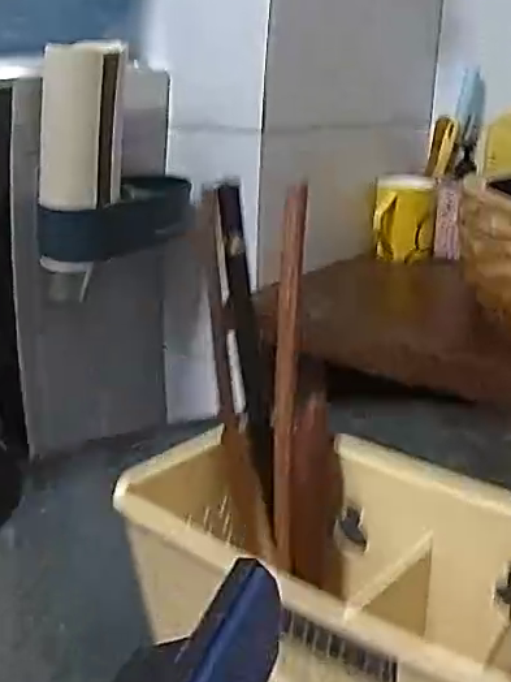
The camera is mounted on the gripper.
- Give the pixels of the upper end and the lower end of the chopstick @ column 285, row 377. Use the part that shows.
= column 296, row 182 and column 283, row 571
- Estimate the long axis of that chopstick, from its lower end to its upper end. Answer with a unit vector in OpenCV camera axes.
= x=0.05, y=-0.98, z=0.17
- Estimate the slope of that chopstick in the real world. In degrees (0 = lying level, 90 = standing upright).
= 60°.
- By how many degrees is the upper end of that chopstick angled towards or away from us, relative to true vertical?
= Away by 30°.
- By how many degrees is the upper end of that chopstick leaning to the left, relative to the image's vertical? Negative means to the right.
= -2
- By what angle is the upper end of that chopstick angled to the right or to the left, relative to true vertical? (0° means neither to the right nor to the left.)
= Right by 2°.
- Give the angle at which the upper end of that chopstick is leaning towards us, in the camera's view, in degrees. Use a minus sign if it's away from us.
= -8
